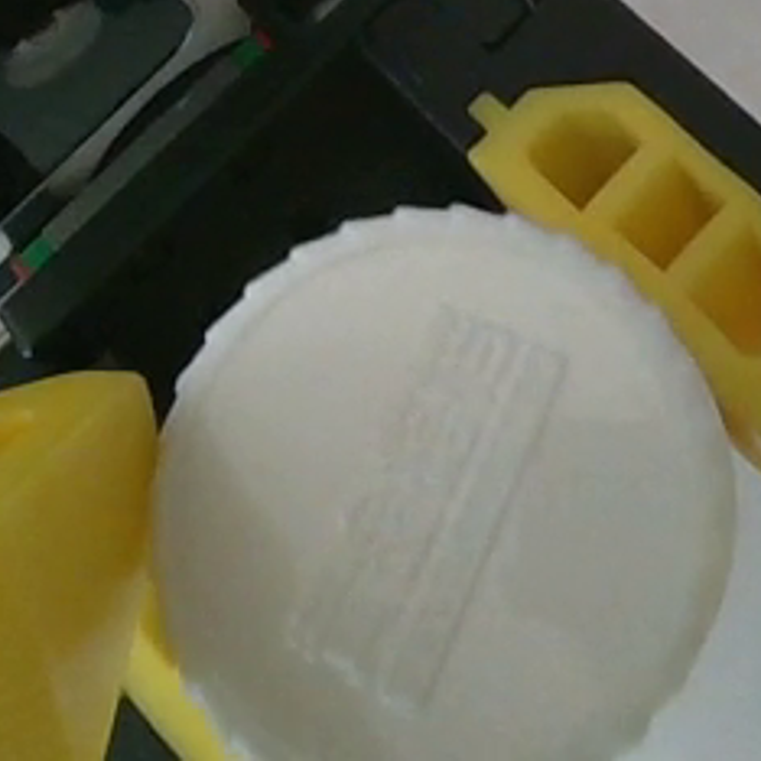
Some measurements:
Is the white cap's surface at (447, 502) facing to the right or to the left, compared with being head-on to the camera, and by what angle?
8° left.
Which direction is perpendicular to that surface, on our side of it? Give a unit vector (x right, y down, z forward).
[-0.19, -0.03, -0.98]
